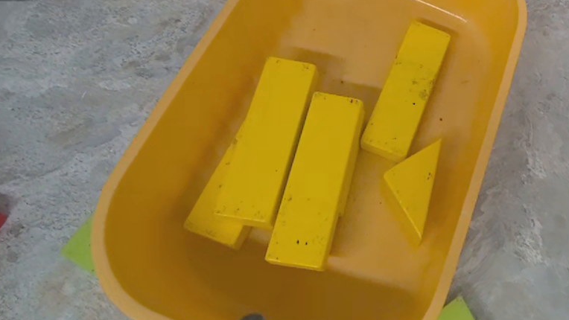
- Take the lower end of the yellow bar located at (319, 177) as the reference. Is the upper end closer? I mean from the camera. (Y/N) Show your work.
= Ends: upper (342, 95); lower (293, 266)
Axis, lower to upper (right, down, forward): x=0.27, y=-0.93, z=0.24
Result: N
